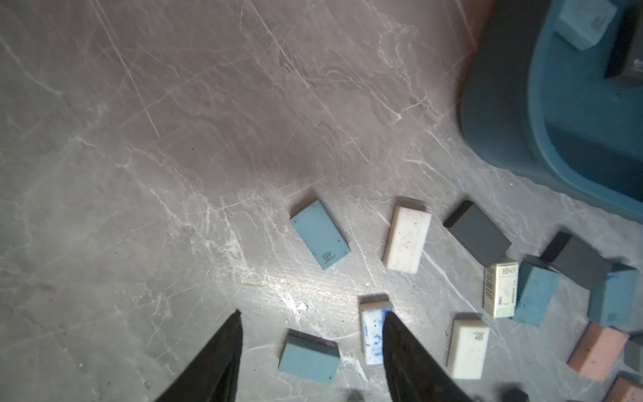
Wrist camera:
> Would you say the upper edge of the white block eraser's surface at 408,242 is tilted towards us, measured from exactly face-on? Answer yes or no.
Yes
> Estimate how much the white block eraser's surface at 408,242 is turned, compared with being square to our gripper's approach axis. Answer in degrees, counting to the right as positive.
1
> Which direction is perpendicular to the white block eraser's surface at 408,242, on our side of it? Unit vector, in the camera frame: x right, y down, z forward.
(0.05, 0.17, -0.98)
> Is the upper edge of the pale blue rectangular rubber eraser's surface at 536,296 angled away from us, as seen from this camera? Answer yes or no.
No
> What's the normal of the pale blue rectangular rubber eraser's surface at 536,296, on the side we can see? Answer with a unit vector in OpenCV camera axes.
(0.05, 0.17, -0.98)
